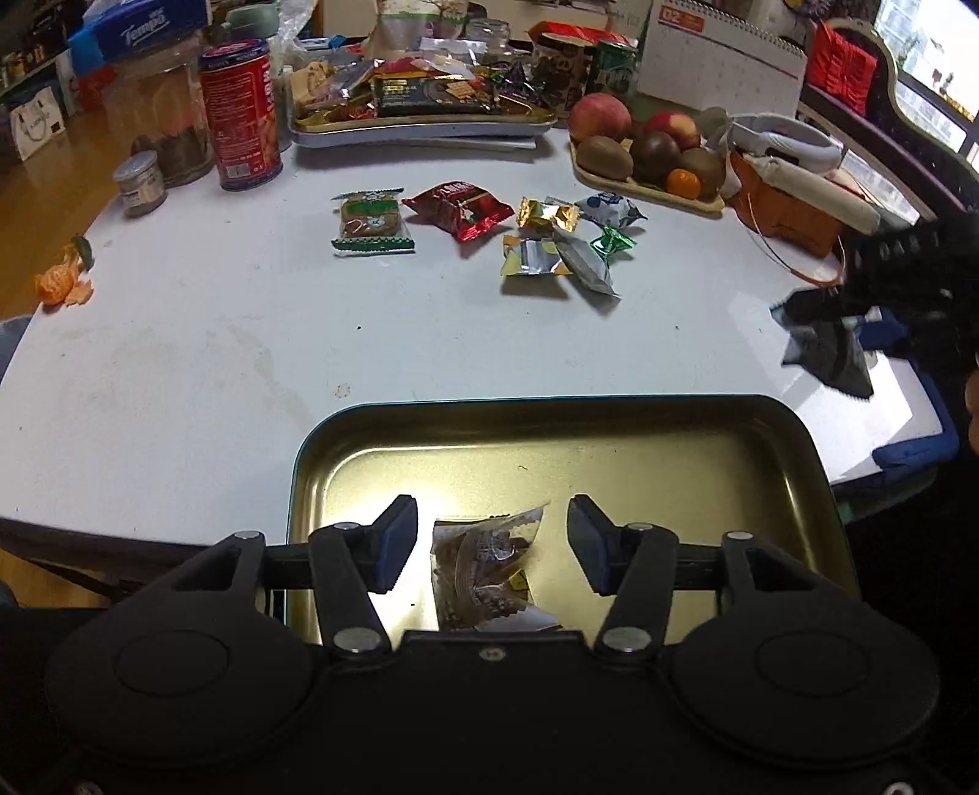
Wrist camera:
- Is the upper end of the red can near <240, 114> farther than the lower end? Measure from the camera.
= No.
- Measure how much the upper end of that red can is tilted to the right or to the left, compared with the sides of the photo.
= 6 deg to the left.
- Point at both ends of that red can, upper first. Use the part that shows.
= <235, 40> and <250, 189>
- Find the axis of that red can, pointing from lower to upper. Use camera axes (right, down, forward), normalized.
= x=0.16, y=-0.57, z=-0.81
